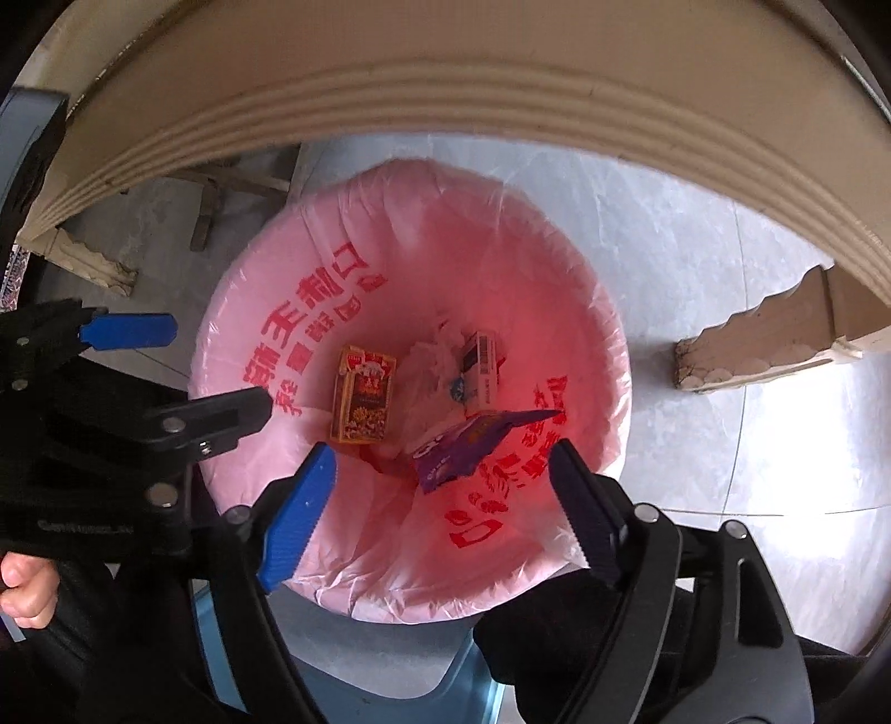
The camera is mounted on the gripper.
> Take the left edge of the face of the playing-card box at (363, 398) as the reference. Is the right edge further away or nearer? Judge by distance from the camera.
Further away
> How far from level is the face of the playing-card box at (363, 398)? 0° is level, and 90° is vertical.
57°
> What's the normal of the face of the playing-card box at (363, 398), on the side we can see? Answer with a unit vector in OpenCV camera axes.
(0.76, 0.02, -0.65)
